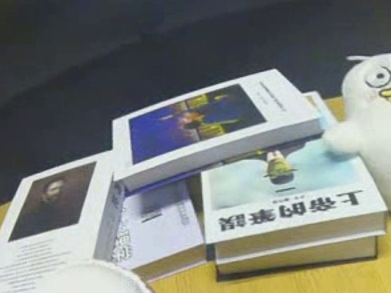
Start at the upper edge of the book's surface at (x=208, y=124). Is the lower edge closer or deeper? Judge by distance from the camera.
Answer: closer
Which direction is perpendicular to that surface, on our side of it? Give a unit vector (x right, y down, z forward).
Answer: (-0.33, -0.79, -0.52)
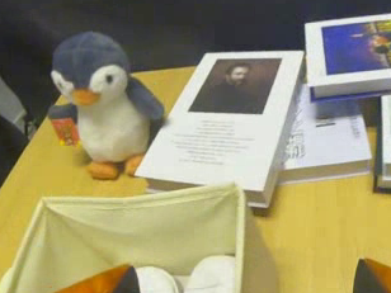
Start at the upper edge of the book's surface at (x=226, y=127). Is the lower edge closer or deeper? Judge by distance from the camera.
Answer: closer
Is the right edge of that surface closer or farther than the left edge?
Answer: closer
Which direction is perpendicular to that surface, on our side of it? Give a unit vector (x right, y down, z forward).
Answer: (-0.29, -0.67, -0.68)
